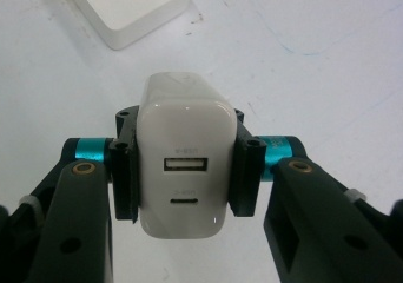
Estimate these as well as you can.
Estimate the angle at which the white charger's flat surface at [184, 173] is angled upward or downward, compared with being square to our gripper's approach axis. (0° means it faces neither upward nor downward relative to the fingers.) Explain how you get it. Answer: Normal (right, down, forward): x=0.16, y=0.36, z=-0.92
Fingers: x=-0.17, y=-0.31, z=0.94
Result: Down by 3°
